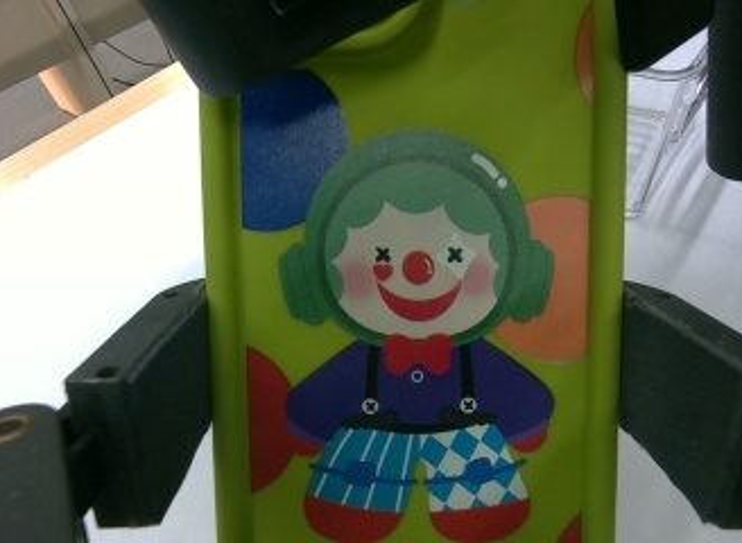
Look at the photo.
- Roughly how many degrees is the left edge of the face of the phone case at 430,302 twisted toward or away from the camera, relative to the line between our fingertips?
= toward by 1°
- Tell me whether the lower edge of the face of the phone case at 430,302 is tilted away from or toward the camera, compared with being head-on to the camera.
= away
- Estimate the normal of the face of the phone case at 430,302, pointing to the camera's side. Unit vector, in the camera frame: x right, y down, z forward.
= (0.02, 0.10, -0.99)
